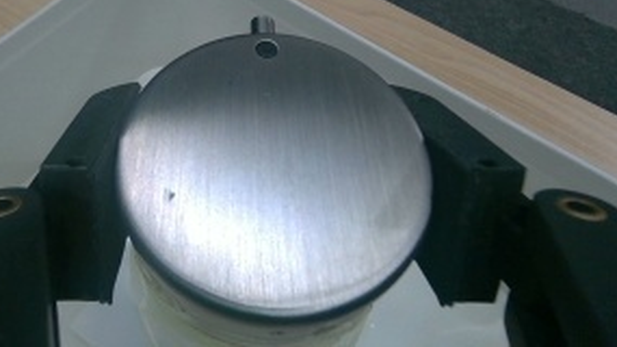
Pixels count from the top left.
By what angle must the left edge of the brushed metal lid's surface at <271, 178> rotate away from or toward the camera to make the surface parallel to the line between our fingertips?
turn it toward the camera by 1 degree

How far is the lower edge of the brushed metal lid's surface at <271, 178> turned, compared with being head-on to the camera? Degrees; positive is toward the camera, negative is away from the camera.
24

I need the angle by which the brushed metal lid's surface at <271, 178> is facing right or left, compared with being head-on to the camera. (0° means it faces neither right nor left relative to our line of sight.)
right by 6 degrees

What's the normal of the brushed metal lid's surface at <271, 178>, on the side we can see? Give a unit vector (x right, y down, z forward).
[0.15, -0.41, -0.90]

